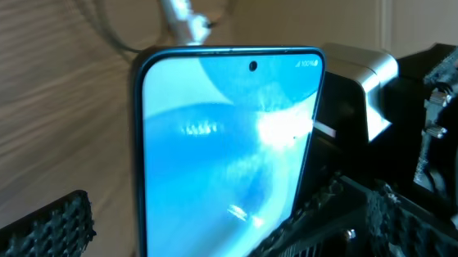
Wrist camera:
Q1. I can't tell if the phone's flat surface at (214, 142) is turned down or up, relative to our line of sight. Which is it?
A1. Down.

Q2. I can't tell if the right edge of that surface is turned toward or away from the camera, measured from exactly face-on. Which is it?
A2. Away.

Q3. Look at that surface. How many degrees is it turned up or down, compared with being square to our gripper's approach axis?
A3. 0°.

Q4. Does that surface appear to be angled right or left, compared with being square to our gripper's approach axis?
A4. Right.

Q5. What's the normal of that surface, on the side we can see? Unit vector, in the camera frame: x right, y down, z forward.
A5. [0.54, 0.43, -0.72]

